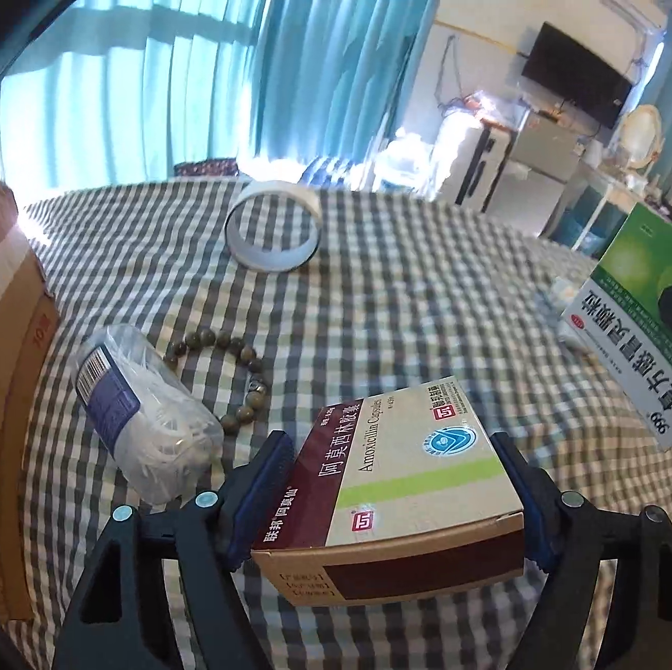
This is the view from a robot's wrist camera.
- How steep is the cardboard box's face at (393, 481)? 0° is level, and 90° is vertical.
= 51°
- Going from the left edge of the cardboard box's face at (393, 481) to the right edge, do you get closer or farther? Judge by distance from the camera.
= Closer
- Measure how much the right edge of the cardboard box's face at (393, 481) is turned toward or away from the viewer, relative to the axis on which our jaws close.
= 13° toward
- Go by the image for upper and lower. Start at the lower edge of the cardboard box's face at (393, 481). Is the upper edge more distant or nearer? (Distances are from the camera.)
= More distant
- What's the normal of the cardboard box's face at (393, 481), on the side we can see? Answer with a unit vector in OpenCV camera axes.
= x=-0.24, y=-0.96, z=-0.11
